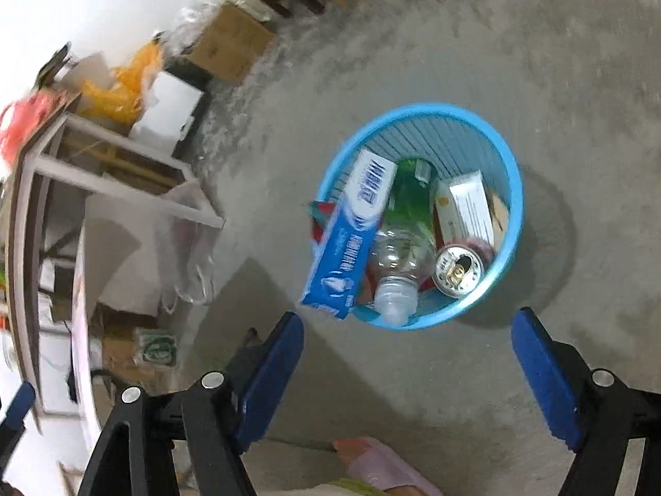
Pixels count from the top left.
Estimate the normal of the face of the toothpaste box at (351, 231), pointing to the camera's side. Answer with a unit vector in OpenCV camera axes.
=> (0.22, -0.44, -0.87)
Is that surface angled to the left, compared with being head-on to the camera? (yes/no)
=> no
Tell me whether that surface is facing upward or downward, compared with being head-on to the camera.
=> upward
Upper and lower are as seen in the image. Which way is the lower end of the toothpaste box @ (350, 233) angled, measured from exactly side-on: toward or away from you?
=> toward me
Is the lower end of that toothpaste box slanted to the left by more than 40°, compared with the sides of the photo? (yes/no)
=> no
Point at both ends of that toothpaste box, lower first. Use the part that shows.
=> (324, 313) and (378, 154)
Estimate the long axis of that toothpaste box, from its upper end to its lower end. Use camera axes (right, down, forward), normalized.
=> (-0.30, 0.82, -0.49)
